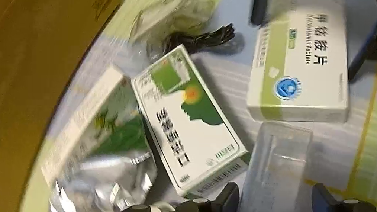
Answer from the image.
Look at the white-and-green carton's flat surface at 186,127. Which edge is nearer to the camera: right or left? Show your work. Normal (right, down, forward): (-0.40, -0.42, -0.81)
Result: The right edge.
